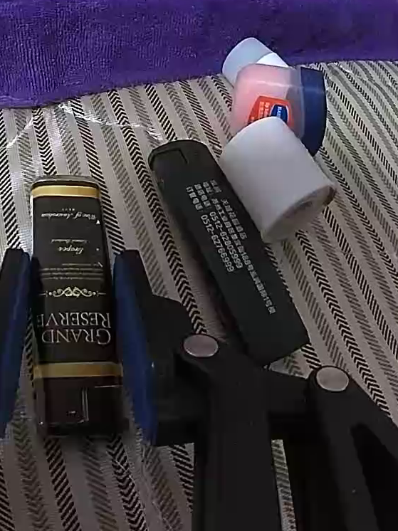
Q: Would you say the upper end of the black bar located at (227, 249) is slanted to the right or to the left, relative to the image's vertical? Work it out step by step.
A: Ends: upper (165, 142); lower (284, 358)
Result: Left.
